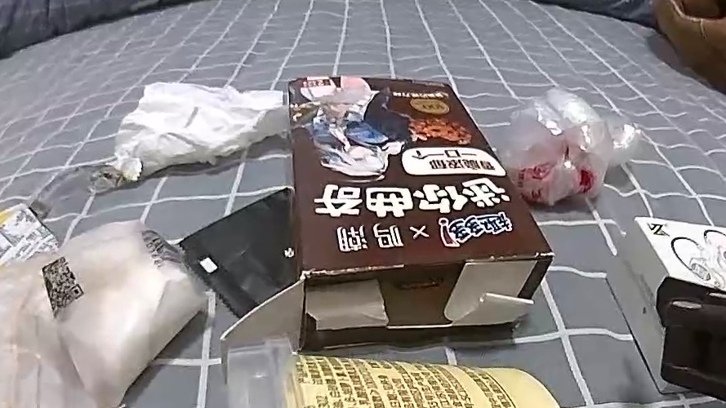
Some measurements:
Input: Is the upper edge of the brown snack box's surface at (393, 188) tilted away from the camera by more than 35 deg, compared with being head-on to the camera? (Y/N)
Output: Y
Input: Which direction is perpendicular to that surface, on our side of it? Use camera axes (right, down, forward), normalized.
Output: [0.03, -0.77, -0.64]
